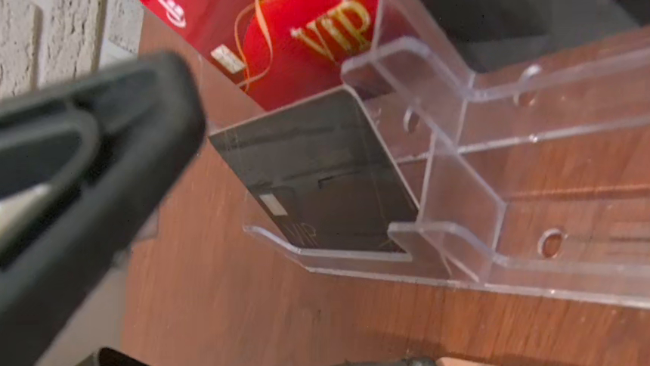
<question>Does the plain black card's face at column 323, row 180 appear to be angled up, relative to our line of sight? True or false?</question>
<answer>False.</answer>
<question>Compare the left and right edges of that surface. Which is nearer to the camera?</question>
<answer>Right.</answer>
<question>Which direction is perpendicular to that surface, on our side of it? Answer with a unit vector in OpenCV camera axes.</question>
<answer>x=-0.61, y=0.64, z=-0.46</answer>
